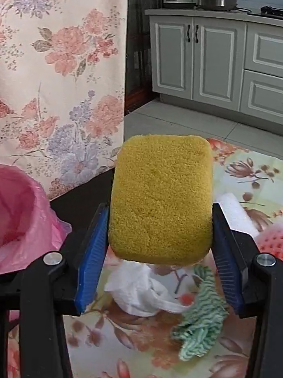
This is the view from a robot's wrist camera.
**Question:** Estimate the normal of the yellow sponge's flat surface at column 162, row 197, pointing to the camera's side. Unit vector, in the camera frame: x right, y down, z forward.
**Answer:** x=-0.12, y=-0.45, z=-0.89

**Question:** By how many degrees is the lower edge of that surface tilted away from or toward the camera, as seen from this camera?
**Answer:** 25° toward

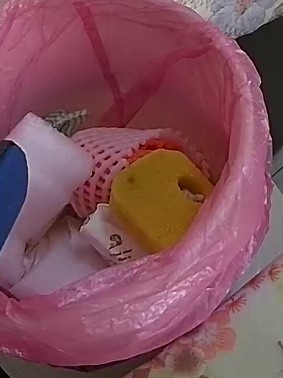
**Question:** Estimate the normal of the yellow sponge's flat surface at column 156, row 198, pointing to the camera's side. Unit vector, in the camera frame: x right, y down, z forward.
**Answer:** x=0.13, y=-0.47, z=-0.88

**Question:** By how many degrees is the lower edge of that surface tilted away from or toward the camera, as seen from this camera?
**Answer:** 27° toward

